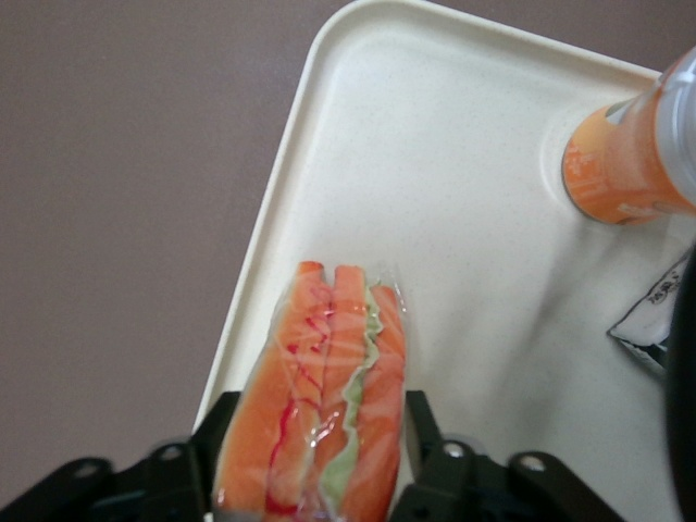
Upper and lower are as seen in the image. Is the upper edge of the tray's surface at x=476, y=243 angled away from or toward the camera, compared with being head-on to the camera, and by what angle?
toward the camera by 1 degree
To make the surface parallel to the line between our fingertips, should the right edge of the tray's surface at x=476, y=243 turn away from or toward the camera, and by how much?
turn it away from the camera by 4 degrees
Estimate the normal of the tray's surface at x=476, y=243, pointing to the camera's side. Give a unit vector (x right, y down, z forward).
(-0.08, 0.06, -0.99)
